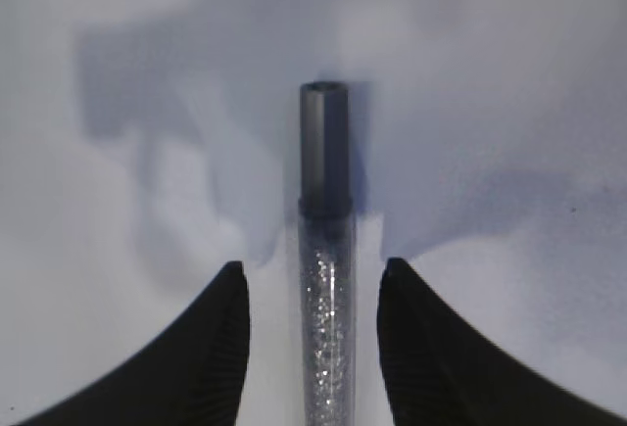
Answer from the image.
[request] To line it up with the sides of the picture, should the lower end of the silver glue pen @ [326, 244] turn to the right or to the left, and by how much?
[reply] turn it 1° to the left
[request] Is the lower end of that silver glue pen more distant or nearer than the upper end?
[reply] more distant
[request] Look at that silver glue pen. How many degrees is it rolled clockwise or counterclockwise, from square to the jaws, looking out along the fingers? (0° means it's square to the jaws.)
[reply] 2° counterclockwise
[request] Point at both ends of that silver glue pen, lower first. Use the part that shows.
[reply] [329, 425] and [323, 82]
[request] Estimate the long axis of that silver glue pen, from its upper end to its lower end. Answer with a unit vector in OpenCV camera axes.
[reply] (0.03, 0.91, 0.41)
